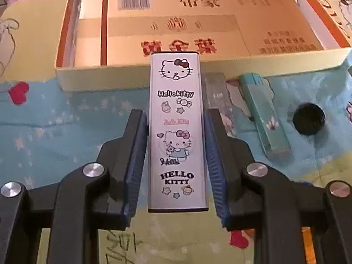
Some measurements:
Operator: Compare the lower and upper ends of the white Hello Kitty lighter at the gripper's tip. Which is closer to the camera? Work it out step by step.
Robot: Ends: upper [173, 52]; lower [180, 211]
Axis, lower to upper (right, down, forward): x=-0.04, y=-0.94, z=0.32
Result: The lower end.
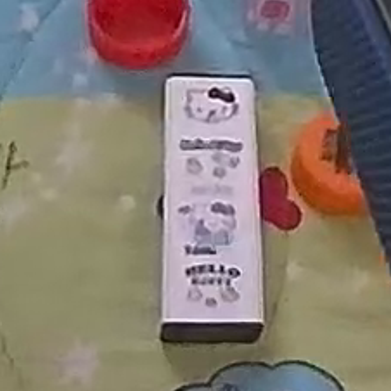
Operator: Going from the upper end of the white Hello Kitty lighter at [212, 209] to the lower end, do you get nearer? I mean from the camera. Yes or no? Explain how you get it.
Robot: Ends: lower [213, 342]; upper [210, 75]
Axis, upper to lower (right, down, forward): x=0.01, y=0.88, z=-0.47
Result: Yes.
